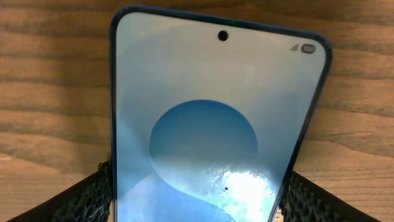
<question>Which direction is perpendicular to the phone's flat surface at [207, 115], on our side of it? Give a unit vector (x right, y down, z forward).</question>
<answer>[-0.02, 0.34, -0.94]</answer>
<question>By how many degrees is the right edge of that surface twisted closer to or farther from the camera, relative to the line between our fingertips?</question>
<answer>1° closer</answer>
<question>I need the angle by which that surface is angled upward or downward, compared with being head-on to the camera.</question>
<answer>21° down</answer>
